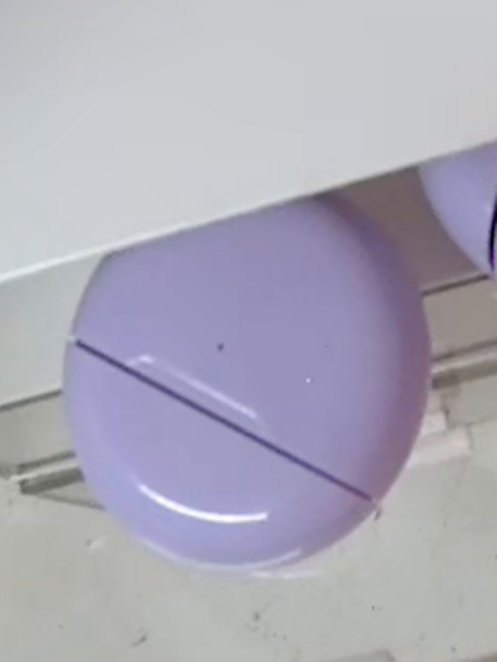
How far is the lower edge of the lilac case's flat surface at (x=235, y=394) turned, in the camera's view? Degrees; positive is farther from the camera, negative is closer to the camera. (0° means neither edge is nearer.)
-6
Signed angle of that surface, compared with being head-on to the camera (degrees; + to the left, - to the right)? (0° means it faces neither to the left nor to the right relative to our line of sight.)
16
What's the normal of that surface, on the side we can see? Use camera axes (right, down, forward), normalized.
x=-0.26, y=-0.15, z=-0.95
